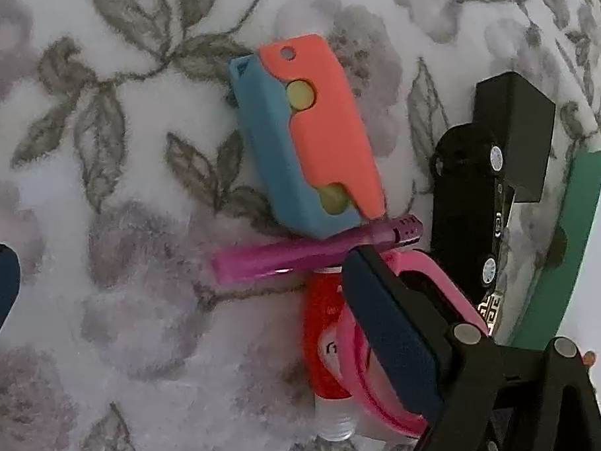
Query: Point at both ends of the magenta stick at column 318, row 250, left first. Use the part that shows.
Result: column 213, row 271 and column 422, row 222
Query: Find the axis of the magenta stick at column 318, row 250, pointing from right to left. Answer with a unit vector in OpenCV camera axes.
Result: [-0.93, 0.18, -0.32]
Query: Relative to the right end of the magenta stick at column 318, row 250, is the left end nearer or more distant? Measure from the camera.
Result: Nearer
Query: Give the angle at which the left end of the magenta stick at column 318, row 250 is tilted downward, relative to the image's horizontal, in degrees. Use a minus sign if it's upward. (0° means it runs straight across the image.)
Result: 13
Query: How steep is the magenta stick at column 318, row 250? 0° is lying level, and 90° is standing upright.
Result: 2 degrees
